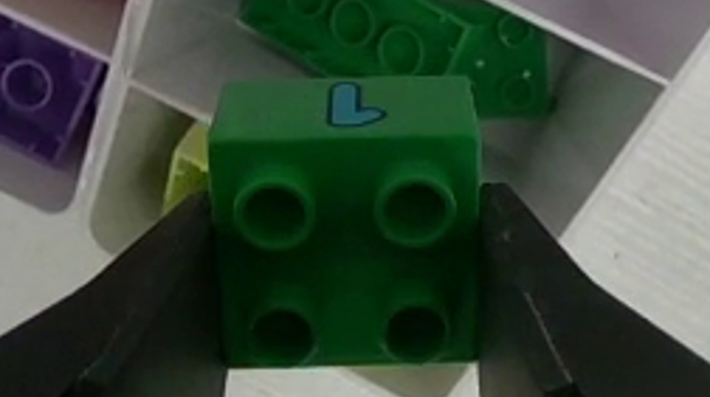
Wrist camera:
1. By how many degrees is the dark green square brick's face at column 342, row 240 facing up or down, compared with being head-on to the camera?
Down by 25 degrees
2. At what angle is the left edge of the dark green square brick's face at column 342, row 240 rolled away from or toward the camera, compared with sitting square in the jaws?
Toward the camera by 2 degrees
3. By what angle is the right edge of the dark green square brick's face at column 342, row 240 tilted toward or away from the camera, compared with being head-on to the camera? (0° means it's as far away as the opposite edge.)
Toward the camera by 1 degree
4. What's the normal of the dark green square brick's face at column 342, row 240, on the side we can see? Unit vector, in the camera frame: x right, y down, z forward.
[-0.01, 0.39, -0.92]
